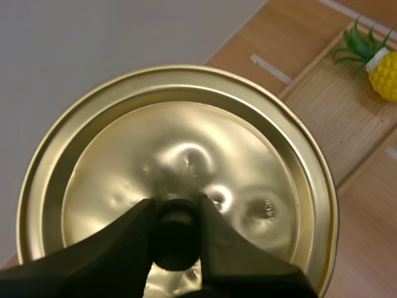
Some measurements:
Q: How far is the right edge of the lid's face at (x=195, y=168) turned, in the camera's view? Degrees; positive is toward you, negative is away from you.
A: 3
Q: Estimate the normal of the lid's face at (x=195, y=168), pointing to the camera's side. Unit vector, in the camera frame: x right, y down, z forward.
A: x=-0.04, y=-0.03, z=-1.00
